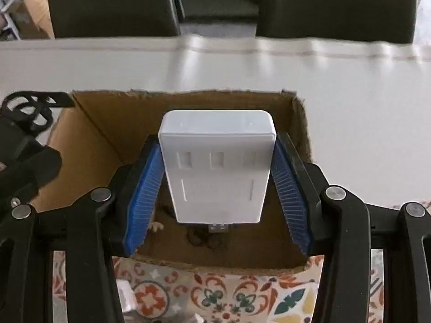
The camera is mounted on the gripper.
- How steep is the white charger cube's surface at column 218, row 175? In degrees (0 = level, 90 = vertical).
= 70 degrees
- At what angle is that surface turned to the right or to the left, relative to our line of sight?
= 0 degrees
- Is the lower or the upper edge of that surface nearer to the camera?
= Upper
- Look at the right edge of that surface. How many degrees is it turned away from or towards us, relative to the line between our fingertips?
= 0 degrees
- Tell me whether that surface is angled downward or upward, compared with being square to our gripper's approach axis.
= Down
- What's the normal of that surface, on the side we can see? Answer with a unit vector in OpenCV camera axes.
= x=-0.01, y=0.74, z=-0.67
